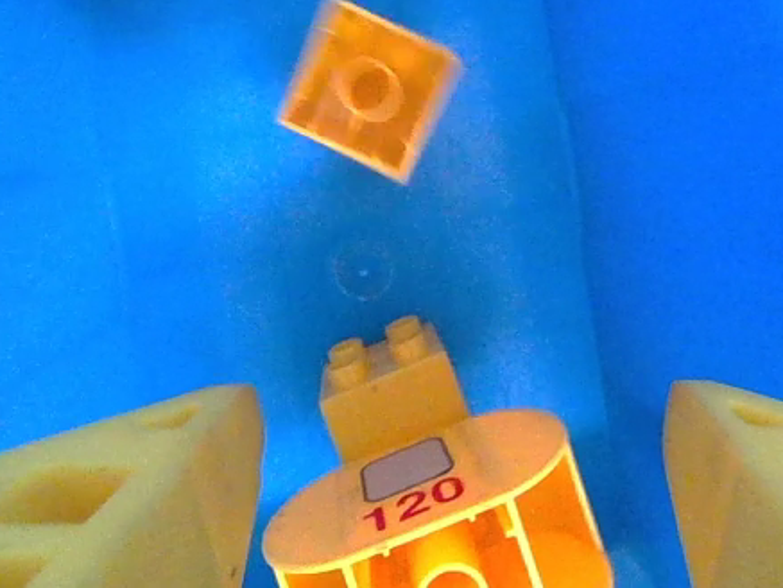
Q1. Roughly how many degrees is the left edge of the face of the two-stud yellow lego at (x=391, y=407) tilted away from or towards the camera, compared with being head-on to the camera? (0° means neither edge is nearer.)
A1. away by 2 deg

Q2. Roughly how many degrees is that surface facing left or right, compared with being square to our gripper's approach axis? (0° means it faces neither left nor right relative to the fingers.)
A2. right by 4 deg

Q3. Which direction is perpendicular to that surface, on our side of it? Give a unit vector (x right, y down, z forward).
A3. (-0.04, 0.06, -1.00)

